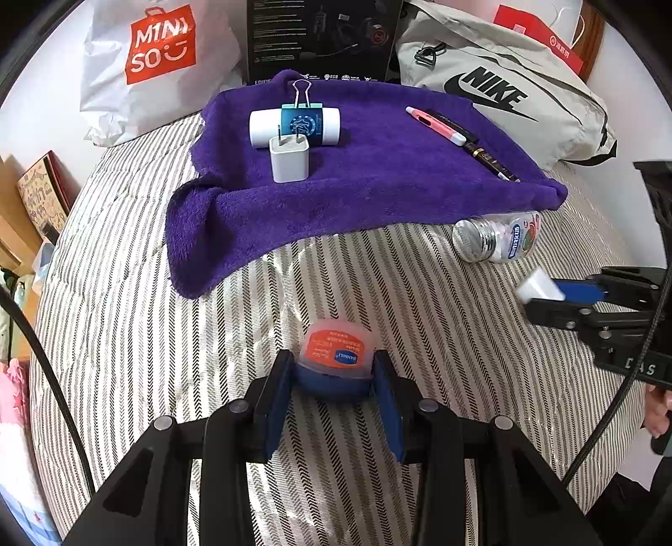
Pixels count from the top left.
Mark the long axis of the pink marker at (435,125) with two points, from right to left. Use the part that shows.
(464,144) and (406,108)
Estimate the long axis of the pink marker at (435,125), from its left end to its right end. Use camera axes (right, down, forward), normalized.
[0.61, 0.71, -0.36]
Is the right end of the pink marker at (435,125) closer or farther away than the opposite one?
closer
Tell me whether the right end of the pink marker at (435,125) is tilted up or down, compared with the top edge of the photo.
down
